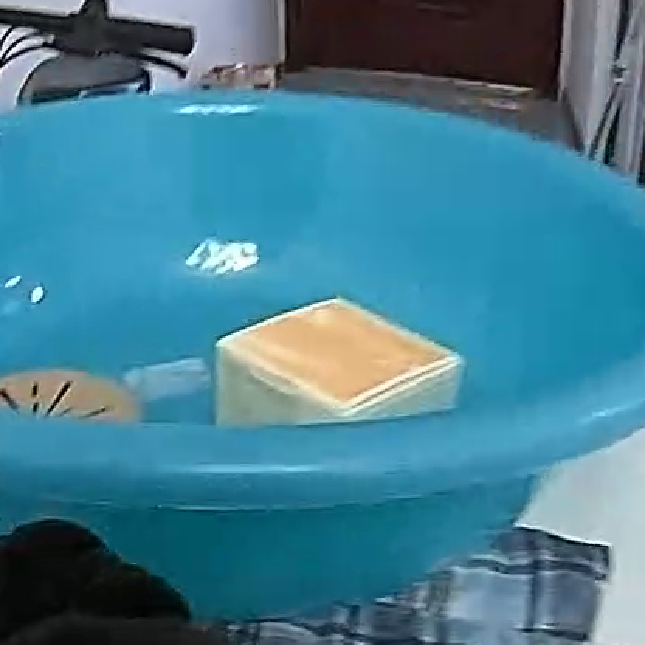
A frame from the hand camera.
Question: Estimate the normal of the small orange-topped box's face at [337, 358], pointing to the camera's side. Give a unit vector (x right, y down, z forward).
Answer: [0.06, -0.90, -0.44]

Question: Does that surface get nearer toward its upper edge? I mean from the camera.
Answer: No.

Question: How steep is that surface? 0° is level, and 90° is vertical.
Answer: 1°.

